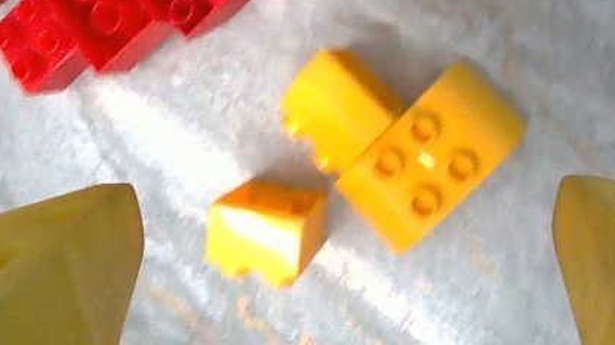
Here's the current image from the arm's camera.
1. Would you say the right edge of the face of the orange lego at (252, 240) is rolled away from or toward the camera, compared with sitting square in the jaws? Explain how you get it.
Normal (right, down, forward): [-0.30, 0.24, -0.92]
Line between the fingertips: [1.00, -0.01, -0.07]
Result: Toward
